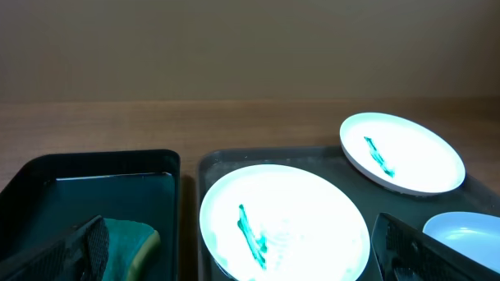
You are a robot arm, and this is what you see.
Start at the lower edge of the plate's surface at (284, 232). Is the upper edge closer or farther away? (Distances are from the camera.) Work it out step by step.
Normal (right, down, forward): (0.08, -0.83, -0.55)
Result: farther away
